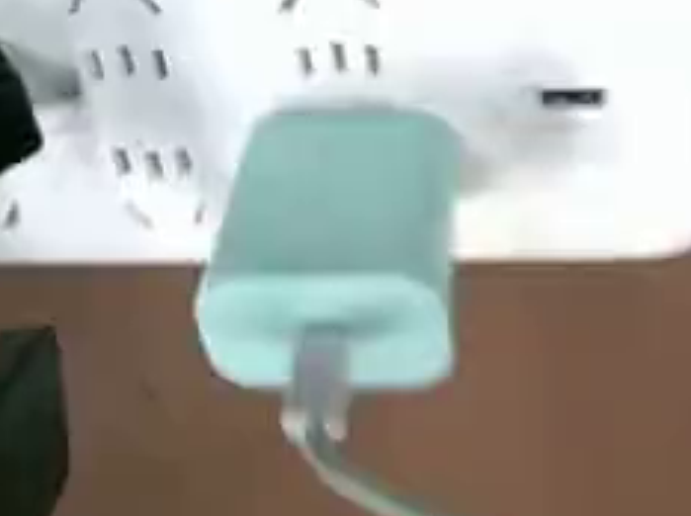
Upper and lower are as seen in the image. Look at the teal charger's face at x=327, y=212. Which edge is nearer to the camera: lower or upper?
lower
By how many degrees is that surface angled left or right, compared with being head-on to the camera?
9 degrees left
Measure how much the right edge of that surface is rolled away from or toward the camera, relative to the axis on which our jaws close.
1 degree toward
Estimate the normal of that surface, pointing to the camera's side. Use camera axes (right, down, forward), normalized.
[-0.10, -0.65, -0.76]
